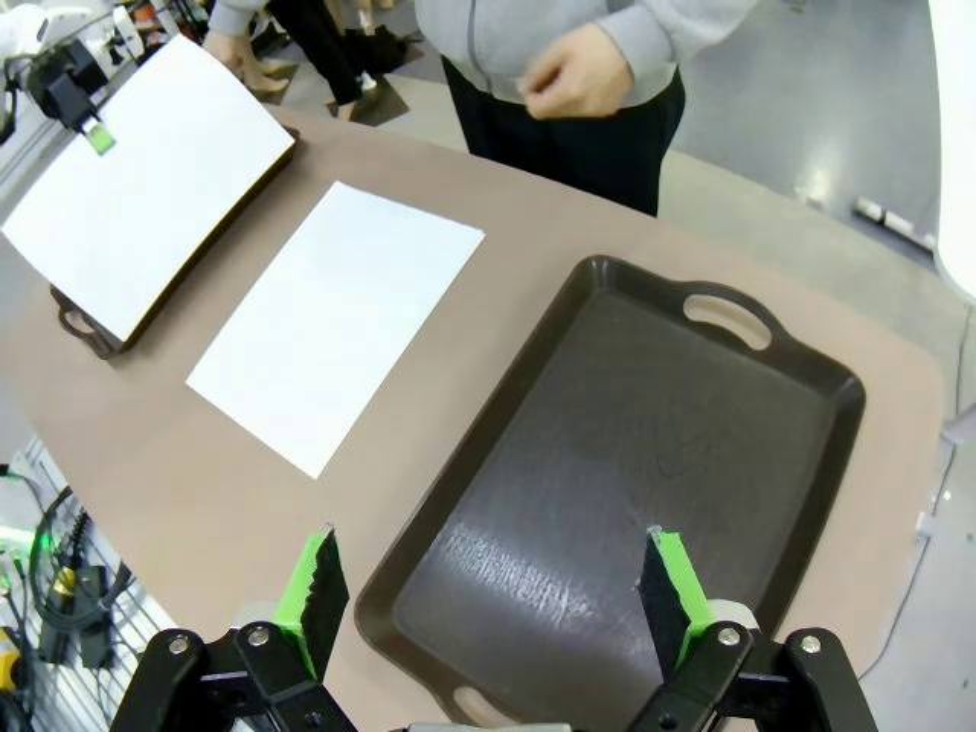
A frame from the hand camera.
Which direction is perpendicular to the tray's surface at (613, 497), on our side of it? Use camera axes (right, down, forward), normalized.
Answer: [-0.16, -0.43, -0.89]
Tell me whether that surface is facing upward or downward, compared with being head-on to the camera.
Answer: Upward.
